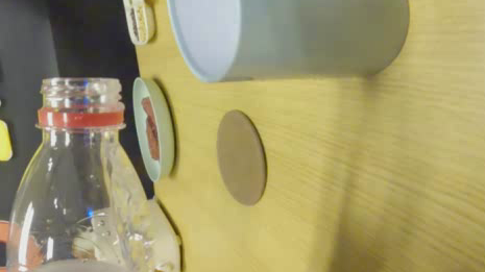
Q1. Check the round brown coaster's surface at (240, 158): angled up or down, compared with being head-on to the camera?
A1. Down.

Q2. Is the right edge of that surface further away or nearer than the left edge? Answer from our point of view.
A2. Nearer.

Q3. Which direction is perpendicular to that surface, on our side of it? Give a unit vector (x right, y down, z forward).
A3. [-0.86, 0.10, -0.50]

